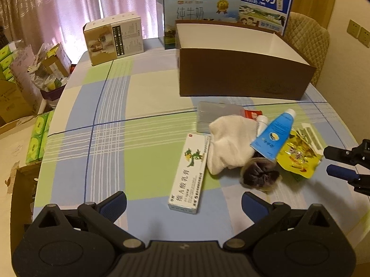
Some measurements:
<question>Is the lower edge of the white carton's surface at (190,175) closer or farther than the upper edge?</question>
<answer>Closer</answer>
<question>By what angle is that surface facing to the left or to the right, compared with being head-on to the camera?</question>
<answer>Right by 3°</answer>
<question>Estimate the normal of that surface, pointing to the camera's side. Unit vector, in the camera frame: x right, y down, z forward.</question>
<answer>(0.02, -0.61, -0.79)</answer>
